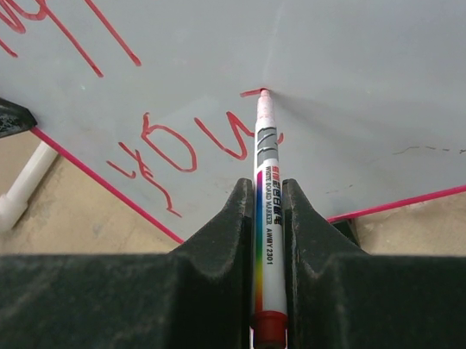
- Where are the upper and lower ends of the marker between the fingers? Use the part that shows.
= 266,90 and 270,348
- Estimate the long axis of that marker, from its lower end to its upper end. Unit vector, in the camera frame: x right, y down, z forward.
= [0.06, -0.59, 0.81]
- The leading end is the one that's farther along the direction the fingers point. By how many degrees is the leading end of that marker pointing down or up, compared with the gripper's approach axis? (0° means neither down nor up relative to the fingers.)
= 15 degrees down.
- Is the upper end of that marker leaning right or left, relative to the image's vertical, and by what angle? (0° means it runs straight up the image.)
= 1 degree left.
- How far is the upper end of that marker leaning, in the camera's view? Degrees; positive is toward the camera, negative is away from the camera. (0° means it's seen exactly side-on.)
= -55
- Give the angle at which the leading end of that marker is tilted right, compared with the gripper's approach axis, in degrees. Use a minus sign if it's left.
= -1
